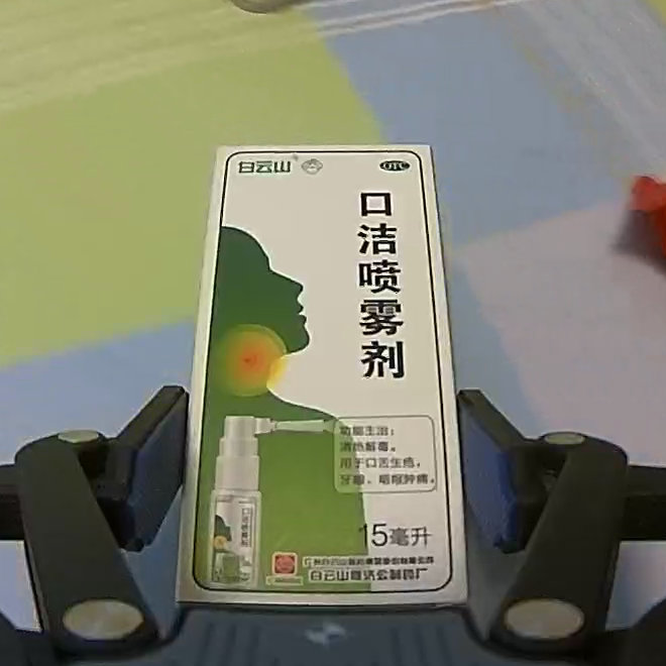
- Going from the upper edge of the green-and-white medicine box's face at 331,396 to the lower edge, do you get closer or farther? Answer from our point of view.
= closer
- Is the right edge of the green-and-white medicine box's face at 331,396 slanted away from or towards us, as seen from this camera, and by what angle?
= away from us by 2°
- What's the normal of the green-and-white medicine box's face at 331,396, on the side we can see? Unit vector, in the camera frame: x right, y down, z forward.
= [0.03, -0.50, -0.87]
